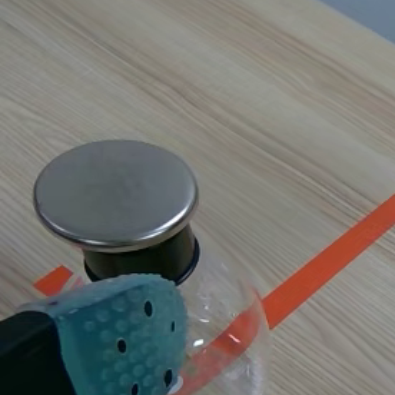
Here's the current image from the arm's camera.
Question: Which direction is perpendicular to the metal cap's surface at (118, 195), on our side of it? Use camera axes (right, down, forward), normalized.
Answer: x=-0.10, y=-0.69, z=-0.72

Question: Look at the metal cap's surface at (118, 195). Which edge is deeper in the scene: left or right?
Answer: left

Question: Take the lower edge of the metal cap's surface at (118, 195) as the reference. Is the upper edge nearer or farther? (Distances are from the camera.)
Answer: farther

